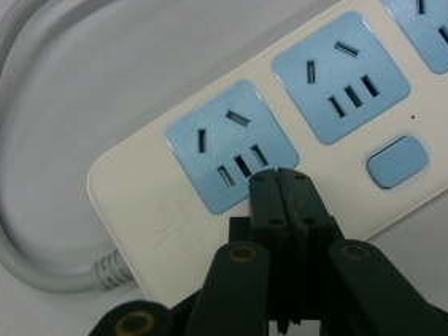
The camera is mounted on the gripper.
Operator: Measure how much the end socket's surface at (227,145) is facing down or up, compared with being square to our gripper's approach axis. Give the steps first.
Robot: Normal (right, down, forward): [-0.14, -0.08, -0.99]
Fingers: [0.07, -0.28, 0.96]
Result: 21 deg up
